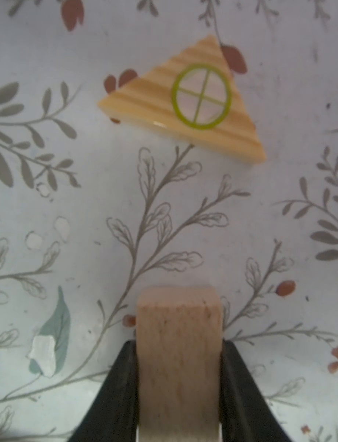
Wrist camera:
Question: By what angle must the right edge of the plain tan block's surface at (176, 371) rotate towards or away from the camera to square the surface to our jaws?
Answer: 0 deg.

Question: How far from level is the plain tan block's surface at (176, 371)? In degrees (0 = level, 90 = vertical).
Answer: 5 deg.

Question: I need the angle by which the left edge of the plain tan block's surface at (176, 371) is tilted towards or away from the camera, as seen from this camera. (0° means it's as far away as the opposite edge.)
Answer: 0 deg.

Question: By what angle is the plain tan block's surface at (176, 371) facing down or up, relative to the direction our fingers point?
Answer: 25 deg up.

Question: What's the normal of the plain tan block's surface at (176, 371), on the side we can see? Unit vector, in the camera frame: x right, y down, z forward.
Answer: (-0.04, 0.05, -1.00)

